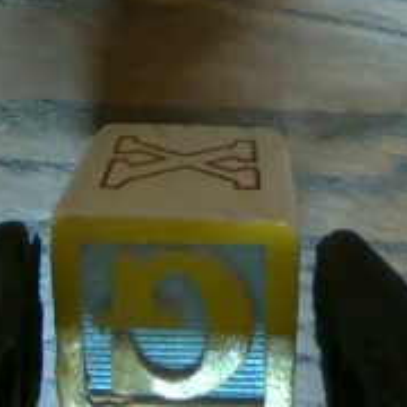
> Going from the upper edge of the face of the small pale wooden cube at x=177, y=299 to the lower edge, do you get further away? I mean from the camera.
yes
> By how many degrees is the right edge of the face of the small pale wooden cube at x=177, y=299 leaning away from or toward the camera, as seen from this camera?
0°
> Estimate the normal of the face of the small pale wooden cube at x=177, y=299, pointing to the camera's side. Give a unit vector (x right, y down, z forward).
(0.03, 0.27, -0.96)
